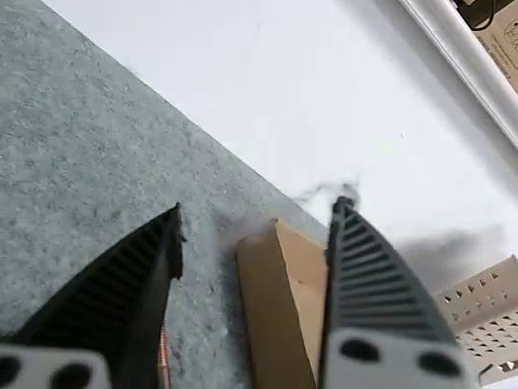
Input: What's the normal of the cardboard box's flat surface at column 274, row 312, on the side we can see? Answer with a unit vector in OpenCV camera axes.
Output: x=-0.66, y=-0.45, z=-0.60
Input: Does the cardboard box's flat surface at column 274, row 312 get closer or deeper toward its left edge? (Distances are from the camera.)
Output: deeper
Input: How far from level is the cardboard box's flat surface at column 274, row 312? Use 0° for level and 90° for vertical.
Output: 90°
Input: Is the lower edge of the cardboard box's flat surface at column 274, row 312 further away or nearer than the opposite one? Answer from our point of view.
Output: nearer
